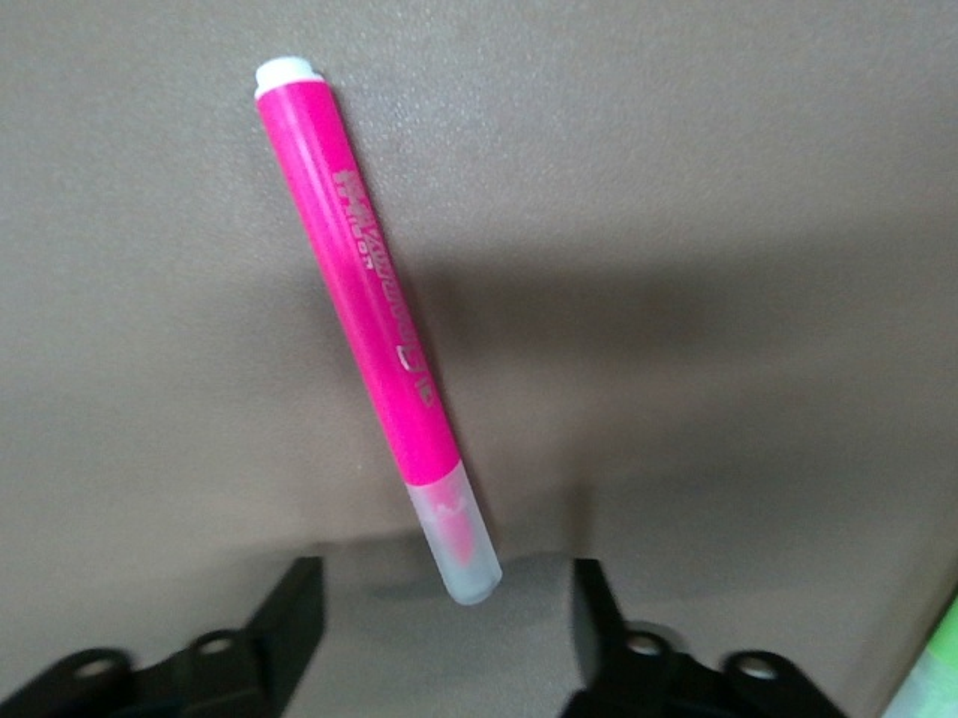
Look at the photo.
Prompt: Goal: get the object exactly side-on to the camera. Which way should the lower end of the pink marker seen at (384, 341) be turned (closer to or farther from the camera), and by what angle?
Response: Turn it 15° closer to the camera.

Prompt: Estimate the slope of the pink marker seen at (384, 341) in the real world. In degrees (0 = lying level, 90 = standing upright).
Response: 0°.

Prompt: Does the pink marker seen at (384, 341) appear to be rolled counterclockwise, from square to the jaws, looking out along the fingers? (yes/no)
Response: Yes.

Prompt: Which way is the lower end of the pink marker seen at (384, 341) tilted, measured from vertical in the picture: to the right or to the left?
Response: To the right.

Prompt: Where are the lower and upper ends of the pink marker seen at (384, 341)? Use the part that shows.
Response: (483, 599) and (276, 58)

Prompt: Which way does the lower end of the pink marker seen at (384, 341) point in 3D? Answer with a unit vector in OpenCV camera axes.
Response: [0.30, 0.91, 0.28]

